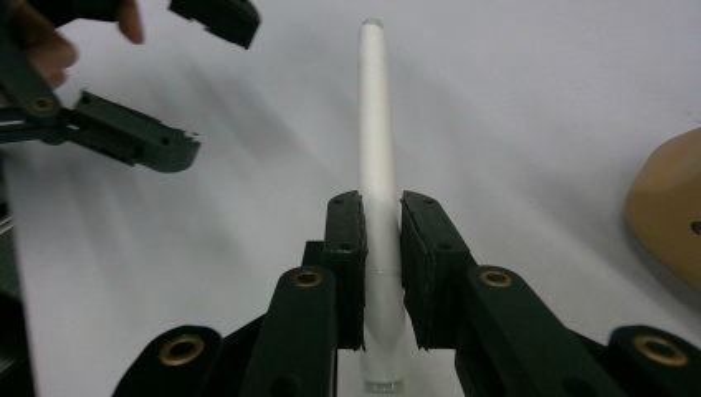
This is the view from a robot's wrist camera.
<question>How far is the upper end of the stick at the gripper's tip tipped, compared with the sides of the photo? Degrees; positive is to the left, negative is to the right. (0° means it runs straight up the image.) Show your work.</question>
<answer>Ends: upper (368,19); lower (389,392)
Result: 3</answer>
